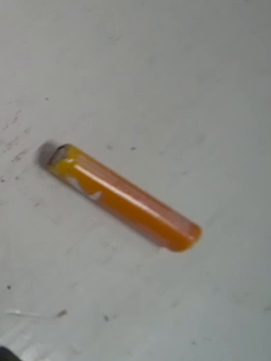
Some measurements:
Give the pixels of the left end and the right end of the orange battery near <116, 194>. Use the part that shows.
<53, 153> and <193, 245>
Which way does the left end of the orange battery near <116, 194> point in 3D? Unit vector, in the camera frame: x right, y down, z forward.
[-0.71, -0.57, -0.42]
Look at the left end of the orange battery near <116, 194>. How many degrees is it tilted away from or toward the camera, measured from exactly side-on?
Toward by 25 degrees.
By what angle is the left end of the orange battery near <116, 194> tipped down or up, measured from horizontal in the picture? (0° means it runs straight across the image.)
Up by 33 degrees.
